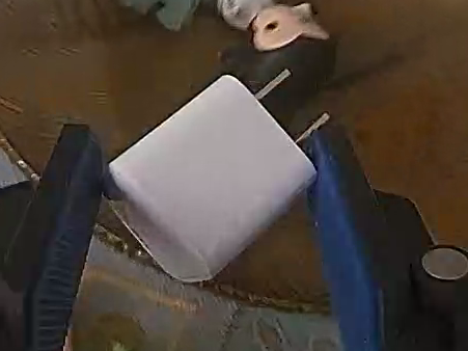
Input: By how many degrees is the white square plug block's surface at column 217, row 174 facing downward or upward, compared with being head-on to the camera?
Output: 15° up
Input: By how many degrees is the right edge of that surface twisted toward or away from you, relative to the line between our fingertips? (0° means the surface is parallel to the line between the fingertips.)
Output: 5° away
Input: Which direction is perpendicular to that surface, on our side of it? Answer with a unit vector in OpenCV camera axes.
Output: (0.15, -0.25, -0.95)
